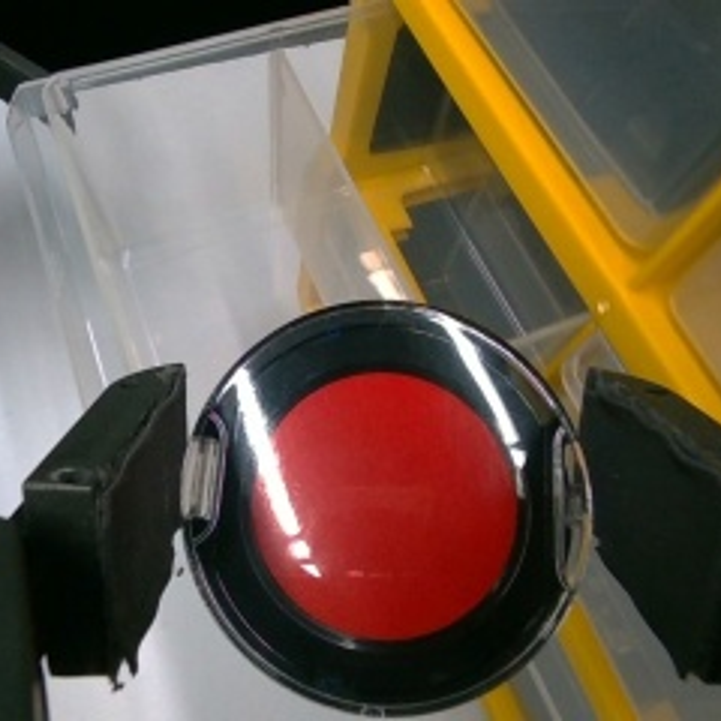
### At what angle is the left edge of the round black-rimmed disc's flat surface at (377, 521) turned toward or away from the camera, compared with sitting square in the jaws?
3 degrees away from the camera

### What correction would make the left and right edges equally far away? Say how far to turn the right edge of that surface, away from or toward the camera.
turn it 2 degrees toward the camera

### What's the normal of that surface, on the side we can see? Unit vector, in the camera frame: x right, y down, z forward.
[0.02, -0.27, -0.96]

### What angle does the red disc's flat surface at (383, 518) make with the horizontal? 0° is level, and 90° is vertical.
13 degrees

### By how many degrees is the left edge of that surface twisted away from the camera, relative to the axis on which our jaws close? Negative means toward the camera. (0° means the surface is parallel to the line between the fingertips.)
2

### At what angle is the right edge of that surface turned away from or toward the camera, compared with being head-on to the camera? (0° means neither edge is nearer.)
4 degrees away from the camera

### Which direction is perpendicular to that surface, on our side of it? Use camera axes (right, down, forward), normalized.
[0.04, -0.26, -0.96]

